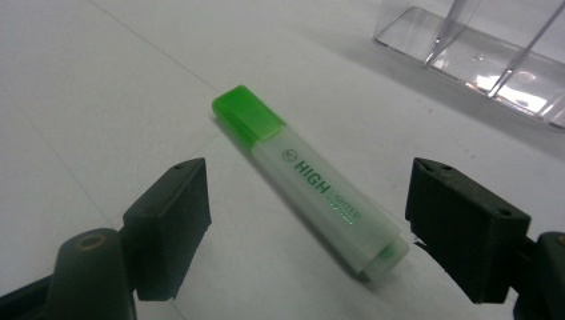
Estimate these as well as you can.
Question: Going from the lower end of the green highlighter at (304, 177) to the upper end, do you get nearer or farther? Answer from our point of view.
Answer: Farther.

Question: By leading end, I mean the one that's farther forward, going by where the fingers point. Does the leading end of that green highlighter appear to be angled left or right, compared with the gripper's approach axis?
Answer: Left.

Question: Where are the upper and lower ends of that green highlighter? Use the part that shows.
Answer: (222, 91) and (392, 268)

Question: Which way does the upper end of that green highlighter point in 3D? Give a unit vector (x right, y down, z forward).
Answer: [-0.62, -0.66, 0.43]

